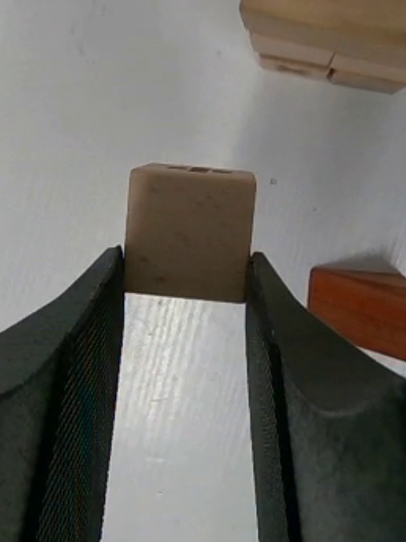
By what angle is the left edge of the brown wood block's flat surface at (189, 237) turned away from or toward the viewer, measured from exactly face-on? 3 deg away
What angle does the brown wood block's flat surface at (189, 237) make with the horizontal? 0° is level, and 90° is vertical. 5 deg
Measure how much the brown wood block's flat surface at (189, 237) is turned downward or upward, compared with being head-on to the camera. 5 deg down
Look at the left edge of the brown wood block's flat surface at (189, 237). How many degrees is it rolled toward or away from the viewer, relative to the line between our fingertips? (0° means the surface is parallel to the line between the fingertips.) 1 deg away
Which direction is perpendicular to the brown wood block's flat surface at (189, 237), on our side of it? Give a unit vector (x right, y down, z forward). [-0.03, 0.15, -0.99]
